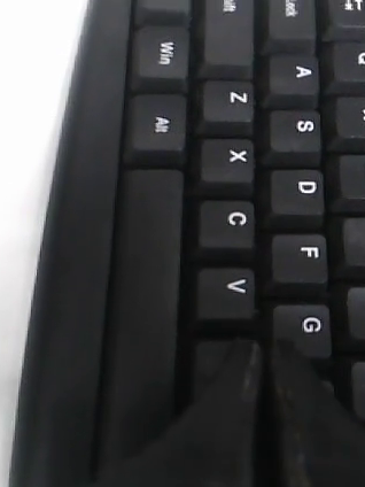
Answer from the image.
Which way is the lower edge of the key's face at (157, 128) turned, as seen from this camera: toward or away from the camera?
toward
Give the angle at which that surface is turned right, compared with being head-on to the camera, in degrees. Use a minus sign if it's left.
-13
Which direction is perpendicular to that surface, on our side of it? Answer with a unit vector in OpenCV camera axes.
(-0.17, -0.35, -0.92)
